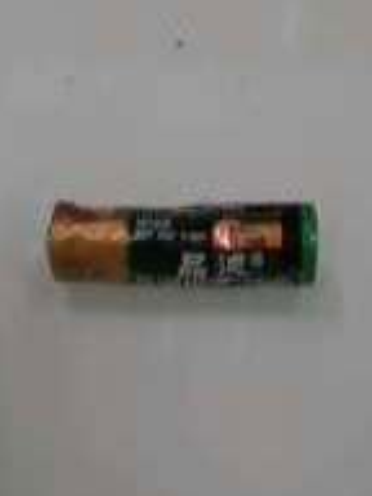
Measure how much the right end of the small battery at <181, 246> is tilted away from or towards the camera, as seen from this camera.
Towards by 5°
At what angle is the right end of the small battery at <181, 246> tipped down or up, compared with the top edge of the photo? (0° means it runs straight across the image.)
Down by 1°
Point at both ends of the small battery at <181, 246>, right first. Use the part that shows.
<316, 248> and <47, 244>
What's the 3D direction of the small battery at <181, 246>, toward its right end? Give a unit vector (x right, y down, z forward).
x=1.00, y=0.01, z=-0.07
